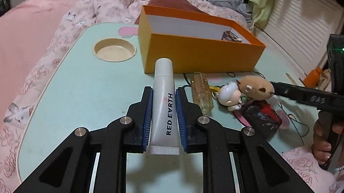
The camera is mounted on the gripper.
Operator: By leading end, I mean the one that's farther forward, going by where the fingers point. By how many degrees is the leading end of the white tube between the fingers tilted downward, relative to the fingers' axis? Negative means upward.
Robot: -25
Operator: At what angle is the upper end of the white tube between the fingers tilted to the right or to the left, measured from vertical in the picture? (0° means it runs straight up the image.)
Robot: 1° to the left
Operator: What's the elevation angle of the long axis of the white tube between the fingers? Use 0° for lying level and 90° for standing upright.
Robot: 7°
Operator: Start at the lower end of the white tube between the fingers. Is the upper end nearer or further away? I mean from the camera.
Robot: further away
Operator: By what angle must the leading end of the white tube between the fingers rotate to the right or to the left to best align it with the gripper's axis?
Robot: 0°
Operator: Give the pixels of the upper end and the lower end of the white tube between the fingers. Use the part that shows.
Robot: column 164, row 58 and column 165, row 155
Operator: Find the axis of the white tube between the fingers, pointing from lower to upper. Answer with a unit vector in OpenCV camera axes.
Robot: (-0.04, -0.83, 0.55)
